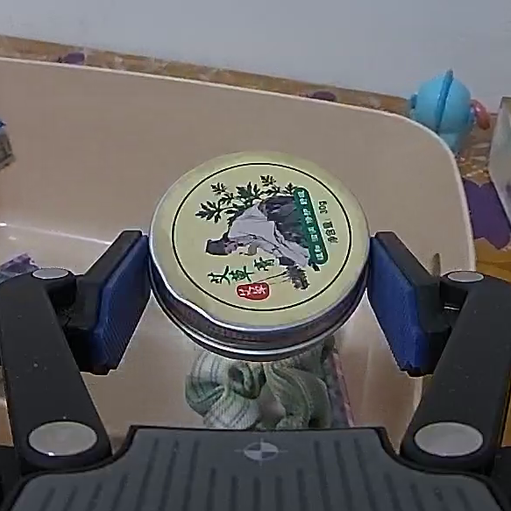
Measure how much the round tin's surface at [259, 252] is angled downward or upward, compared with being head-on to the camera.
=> up by 31°
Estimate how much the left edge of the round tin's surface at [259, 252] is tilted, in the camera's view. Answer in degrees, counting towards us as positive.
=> 0
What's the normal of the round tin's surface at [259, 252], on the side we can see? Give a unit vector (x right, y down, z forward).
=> (0.00, -0.52, -0.86)
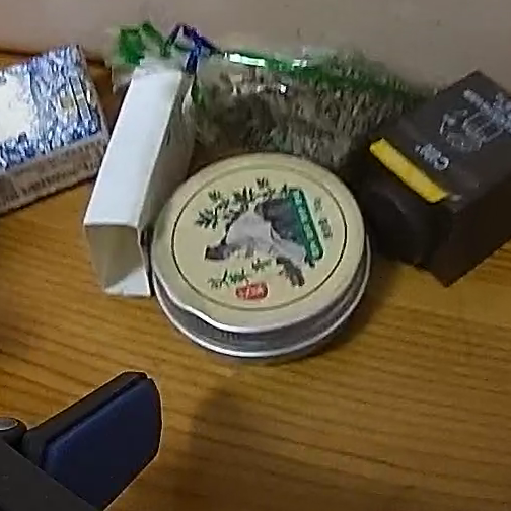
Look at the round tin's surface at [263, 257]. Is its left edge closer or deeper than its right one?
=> deeper
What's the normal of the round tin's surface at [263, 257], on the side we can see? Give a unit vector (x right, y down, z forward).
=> (-0.13, -0.53, -0.84)
